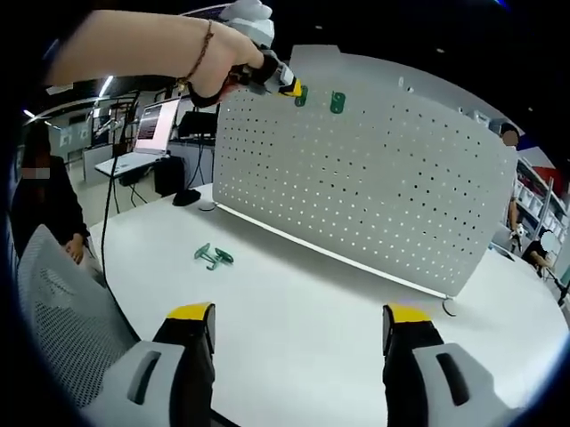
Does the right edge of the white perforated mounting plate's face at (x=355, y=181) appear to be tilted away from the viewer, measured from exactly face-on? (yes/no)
No

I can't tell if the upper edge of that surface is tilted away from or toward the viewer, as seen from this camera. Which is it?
Toward

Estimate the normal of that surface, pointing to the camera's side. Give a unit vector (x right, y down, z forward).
[-0.49, 0.30, -0.82]

